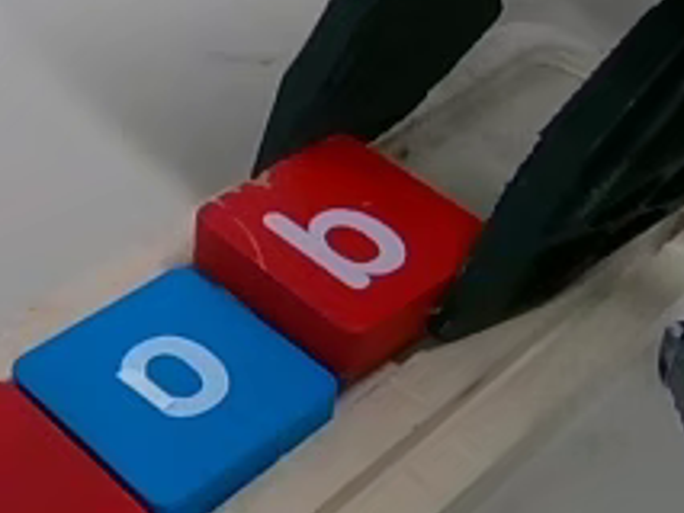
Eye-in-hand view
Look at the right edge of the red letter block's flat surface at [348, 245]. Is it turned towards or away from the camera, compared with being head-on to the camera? Away from the camera
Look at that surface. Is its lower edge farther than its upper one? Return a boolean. False
